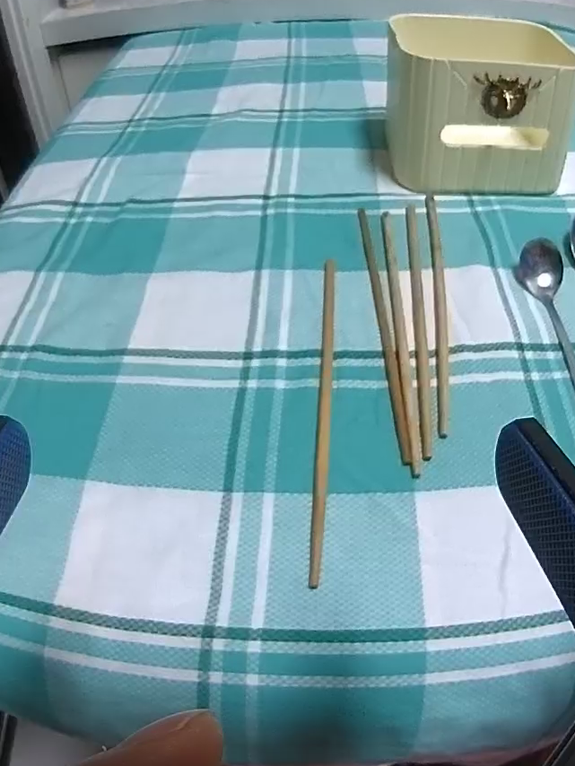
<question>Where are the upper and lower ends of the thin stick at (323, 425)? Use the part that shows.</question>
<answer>(329, 259) and (312, 588)</answer>
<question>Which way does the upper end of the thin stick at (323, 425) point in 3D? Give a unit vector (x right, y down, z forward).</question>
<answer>[0.08, -0.79, 0.60]</answer>
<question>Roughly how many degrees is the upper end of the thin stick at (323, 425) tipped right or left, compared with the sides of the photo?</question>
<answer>3° right</answer>
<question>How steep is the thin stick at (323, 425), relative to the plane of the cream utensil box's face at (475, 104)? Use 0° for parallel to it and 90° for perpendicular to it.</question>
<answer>88°</answer>
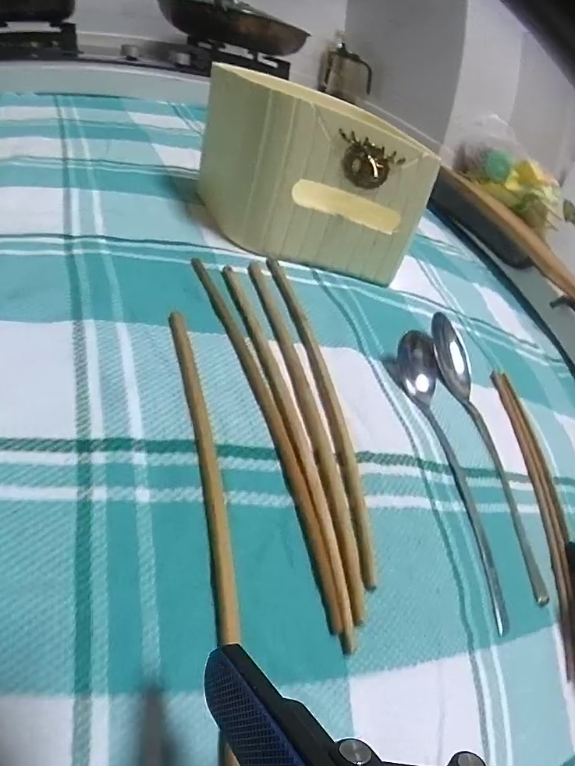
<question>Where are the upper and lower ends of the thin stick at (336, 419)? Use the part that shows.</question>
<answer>(272, 257) and (372, 588)</answer>
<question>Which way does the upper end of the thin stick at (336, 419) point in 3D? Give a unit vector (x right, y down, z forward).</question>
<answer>[-0.19, -0.70, 0.69]</answer>
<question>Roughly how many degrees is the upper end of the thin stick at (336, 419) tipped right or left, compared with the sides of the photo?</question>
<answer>17° left</answer>
